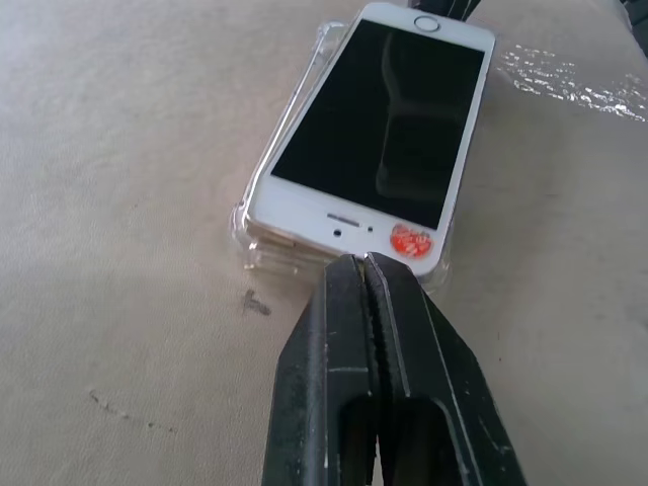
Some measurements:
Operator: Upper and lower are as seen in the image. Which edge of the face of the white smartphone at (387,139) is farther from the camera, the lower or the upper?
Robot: upper
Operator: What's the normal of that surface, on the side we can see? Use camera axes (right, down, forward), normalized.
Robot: [0.08, -0.45, -0.89]
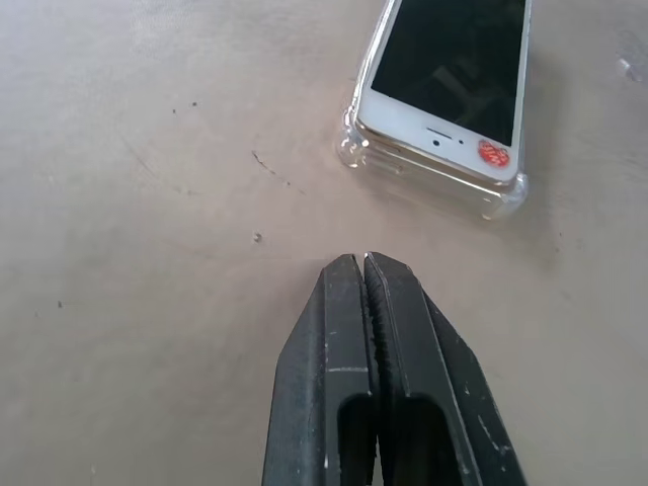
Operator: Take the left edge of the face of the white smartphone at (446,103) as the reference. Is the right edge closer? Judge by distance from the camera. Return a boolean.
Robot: false
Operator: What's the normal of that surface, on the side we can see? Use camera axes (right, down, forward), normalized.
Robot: [0.19, -0.37, -0.91]
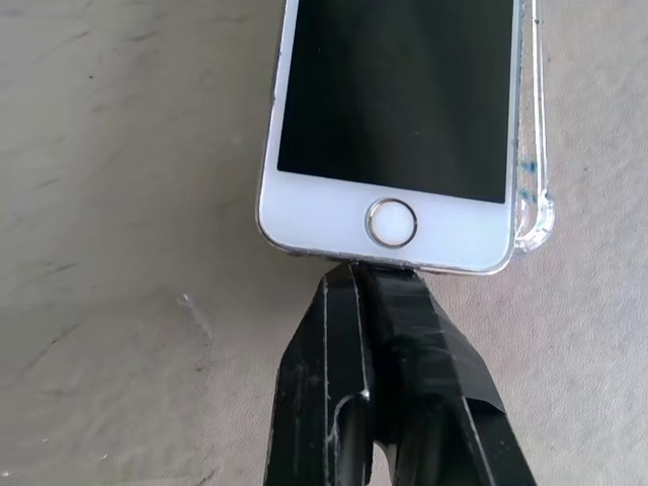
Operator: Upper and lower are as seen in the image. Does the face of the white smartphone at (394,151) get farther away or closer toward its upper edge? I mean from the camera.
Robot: farther away
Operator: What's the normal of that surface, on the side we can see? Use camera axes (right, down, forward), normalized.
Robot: [0.08, -0.07, -0.99]
